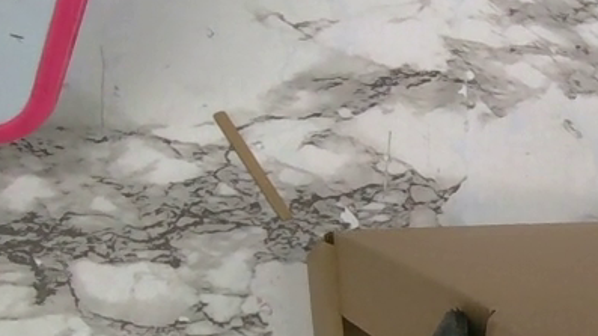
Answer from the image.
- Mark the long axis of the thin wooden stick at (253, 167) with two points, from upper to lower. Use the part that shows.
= (217, 112) and (288, 220)
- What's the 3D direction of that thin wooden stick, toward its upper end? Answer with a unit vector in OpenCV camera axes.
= x=-0.51, y=-0.84, z=0.18
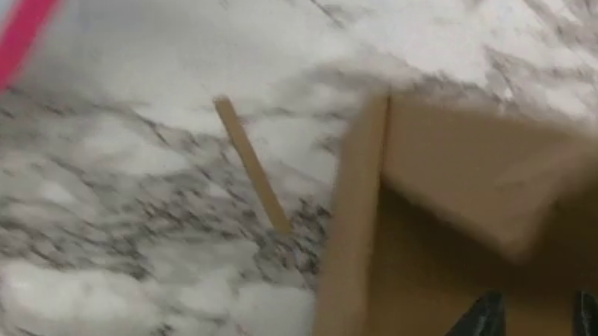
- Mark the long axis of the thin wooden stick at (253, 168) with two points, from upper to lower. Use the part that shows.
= (219, 97) and (286, 235)
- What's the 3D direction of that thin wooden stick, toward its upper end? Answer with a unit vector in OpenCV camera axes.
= x=-0.40, y=-0.91, z=0.09
